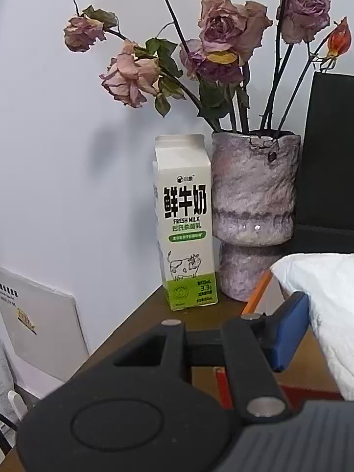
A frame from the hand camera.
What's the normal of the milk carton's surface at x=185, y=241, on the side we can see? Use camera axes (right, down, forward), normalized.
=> (0.16, 0.30, -0.94)
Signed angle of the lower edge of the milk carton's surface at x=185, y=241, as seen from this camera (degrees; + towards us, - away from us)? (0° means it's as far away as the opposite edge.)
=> -19
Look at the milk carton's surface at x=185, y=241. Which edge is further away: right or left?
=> The right edge
